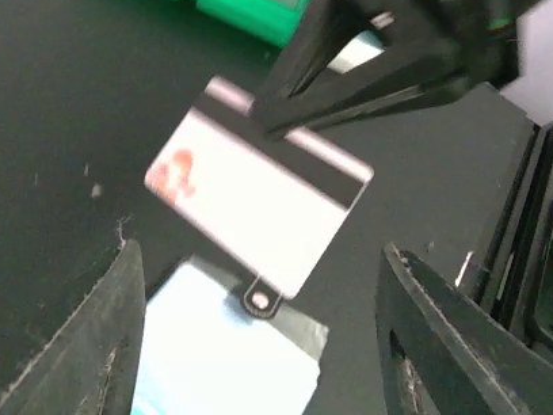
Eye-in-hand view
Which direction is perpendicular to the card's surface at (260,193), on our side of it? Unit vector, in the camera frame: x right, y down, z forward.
[-0.35, -0.21, -0.91]

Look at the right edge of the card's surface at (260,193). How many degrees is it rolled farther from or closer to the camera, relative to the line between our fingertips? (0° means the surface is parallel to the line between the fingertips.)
closer to the camera by 22°

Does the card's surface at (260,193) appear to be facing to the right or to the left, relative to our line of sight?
to the left

